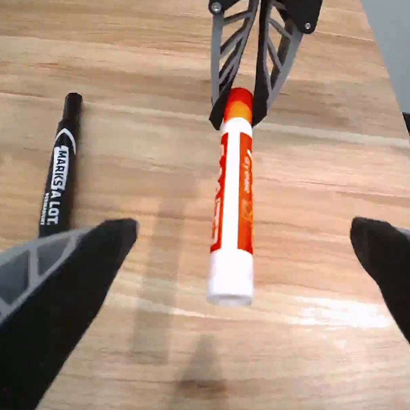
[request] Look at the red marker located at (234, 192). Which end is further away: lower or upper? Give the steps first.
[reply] Ends: lower (229, 305); upper (240, 88)
Axis, upper to lower (right, down, forward): x=-0.09, y=0.85, z=-0.52
Result: Upper.
